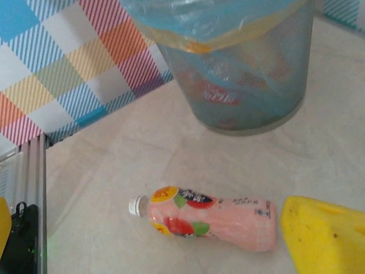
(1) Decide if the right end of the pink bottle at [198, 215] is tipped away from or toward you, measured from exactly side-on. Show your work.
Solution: Ends: right [276, 232]; left [129, 201]
Axis, left to right (right, down, forward): (0.94, 0.07, -0.33)
Result: toward
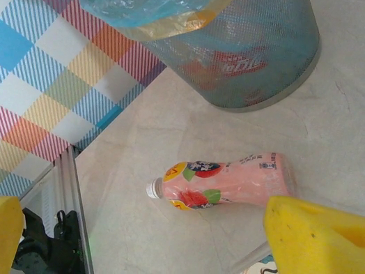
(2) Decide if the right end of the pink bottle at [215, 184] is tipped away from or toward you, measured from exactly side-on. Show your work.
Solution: Ends: right [292, 175]; left [146, 191]
Axis, left to right (right, down, forward): (0.86, -0.20, -0.47)
Result: toward
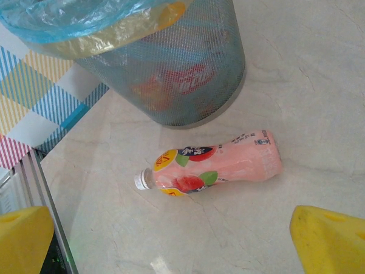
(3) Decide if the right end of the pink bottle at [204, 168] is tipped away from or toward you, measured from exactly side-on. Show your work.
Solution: Ends: right [278, 152]; left [135, 183]
Axis, left to right (right, down, forward): (0.93, -0.25, -0.28)
Result: toward
